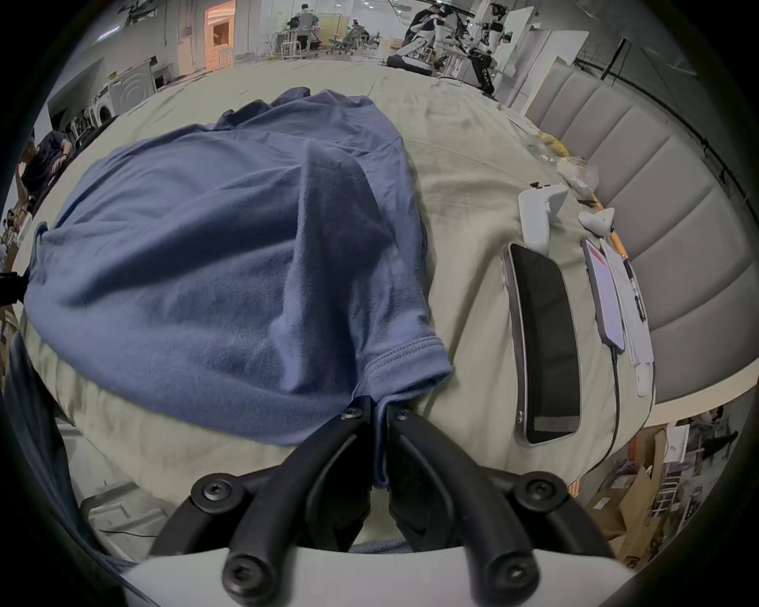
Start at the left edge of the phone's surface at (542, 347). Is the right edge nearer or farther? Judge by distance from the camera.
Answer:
Farther
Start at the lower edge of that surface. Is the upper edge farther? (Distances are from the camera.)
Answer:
Yes
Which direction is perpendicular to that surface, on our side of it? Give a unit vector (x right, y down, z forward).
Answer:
x=0.19, y=-0.36, z=-0.91
